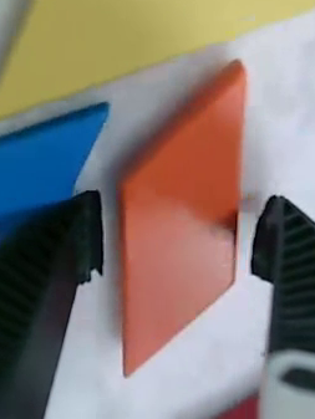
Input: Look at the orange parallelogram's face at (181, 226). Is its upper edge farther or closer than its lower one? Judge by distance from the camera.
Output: Closer
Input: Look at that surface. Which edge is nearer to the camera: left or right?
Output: The left edge
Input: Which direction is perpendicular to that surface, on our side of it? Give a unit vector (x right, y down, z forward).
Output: [0.26, 0.49, -0.83]
